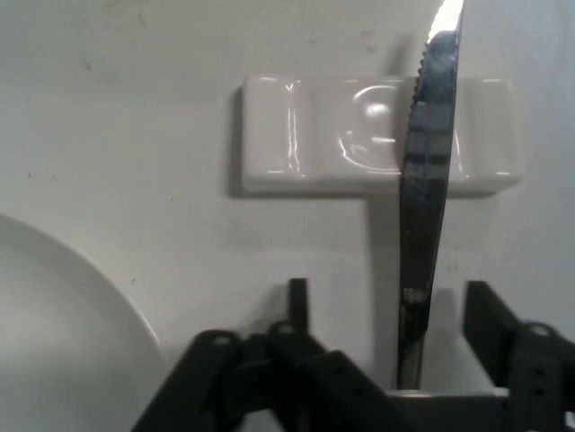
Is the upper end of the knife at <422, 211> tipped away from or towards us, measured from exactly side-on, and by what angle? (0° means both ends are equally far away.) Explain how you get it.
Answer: Ends: upper <440, 30>; lower <407, 388>
Axis, lower to upper (right, down, forward): (0.07, -0.99, -0.09)
Result: 4° towards
